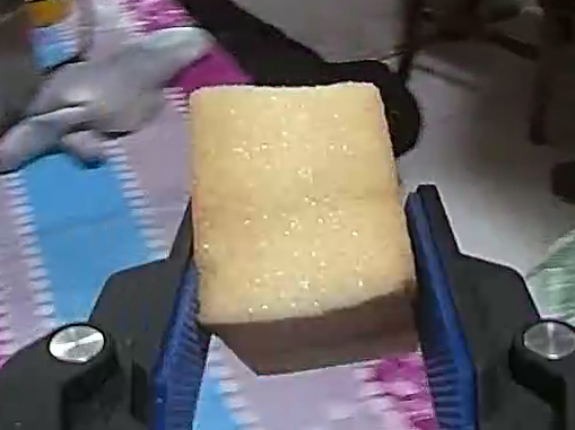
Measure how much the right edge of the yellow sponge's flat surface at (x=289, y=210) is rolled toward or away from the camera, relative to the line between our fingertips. 2° away from the camera.
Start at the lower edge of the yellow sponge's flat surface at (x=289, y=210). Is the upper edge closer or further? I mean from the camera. Further.
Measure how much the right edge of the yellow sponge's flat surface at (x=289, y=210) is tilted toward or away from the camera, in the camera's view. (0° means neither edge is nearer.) 1° away from the camera.
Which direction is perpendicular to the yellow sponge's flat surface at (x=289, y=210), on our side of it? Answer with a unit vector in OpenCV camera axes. [0.01, -0.41, -0.91]
